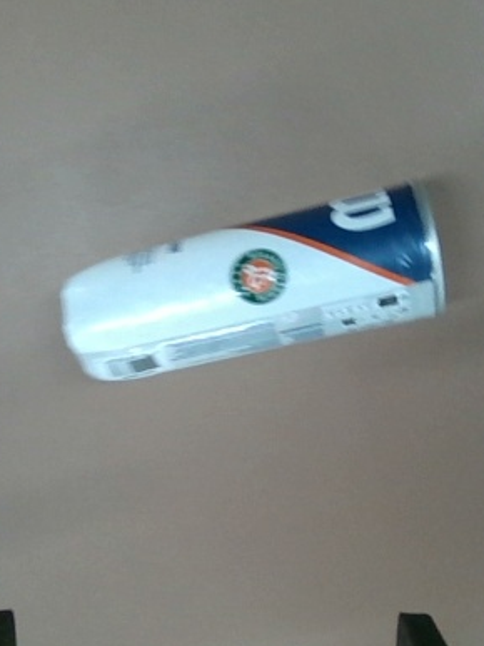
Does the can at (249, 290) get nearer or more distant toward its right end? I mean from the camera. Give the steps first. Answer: Ends: right (439, 245); left (64, 334)
Axis, left to right (right, down, forward): [0.96, -0.22, -0.18]
Result: Nearer.
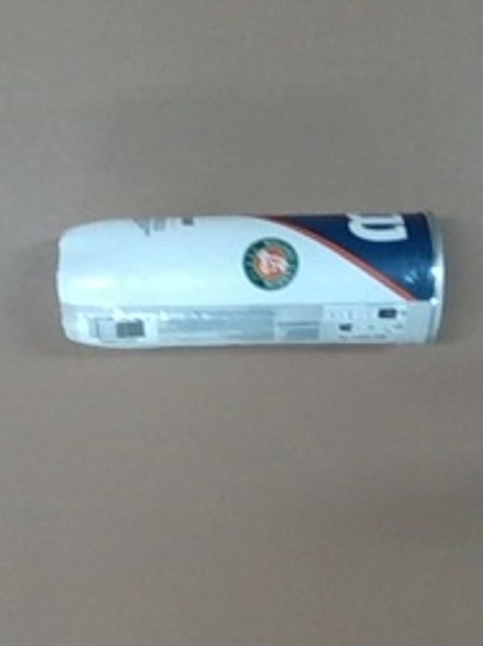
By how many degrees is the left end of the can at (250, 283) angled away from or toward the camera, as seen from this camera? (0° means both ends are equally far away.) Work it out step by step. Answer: Ends: left (60, 286); right (443, 280)
Axis, right to left (right, down, forward): [-1.00, 0.01, 0.00]
Result: 0°.
